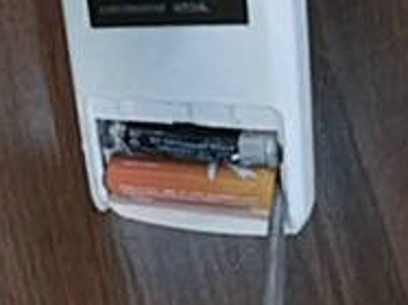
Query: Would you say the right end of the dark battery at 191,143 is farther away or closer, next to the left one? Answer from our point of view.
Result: closer
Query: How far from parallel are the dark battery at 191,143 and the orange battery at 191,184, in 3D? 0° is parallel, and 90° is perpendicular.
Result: 1°
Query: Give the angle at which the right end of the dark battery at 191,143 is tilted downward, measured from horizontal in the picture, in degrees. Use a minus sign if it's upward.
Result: 5
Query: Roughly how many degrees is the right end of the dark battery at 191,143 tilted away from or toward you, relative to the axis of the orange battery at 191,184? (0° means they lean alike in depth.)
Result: toward me by 1°
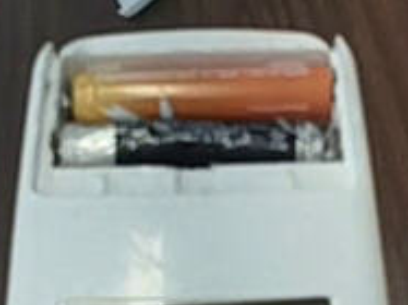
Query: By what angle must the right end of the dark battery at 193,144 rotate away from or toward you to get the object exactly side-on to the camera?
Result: turn it away from me by 2°
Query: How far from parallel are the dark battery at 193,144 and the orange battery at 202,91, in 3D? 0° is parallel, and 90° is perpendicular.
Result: 1°
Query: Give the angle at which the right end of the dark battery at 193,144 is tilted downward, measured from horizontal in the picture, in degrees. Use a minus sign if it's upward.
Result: 0
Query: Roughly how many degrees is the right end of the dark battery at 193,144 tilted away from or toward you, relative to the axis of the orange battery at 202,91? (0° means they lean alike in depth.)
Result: 0°
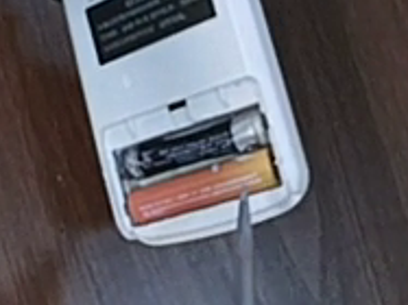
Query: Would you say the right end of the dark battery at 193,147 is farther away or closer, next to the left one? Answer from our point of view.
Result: closer
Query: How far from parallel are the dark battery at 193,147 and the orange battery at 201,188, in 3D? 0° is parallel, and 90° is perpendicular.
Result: 2°
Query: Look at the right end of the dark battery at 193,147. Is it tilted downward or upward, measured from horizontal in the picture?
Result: upward
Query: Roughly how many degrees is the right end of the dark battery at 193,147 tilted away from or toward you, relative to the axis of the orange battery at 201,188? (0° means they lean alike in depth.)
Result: 0°
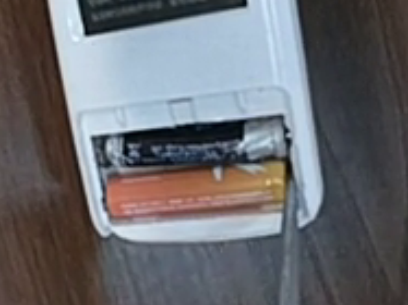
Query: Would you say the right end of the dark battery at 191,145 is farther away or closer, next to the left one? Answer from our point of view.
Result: closer
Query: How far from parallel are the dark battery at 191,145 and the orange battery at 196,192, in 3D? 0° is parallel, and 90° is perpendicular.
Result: 1°
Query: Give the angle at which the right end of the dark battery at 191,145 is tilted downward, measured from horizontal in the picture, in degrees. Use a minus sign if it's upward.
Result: -5
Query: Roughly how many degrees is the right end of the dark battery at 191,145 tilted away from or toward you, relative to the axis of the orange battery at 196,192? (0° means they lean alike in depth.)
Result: toward me by 1°
